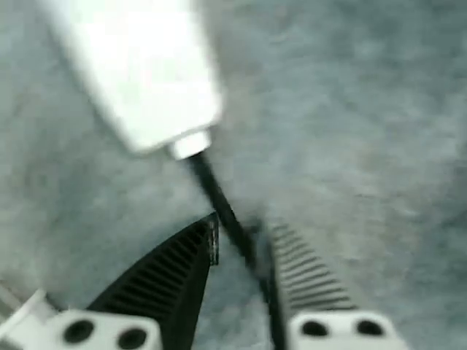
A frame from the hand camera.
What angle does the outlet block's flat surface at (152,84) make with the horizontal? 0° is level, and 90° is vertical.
4 degrees
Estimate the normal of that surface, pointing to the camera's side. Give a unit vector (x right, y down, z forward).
(0.00, 0.36, -0.93)
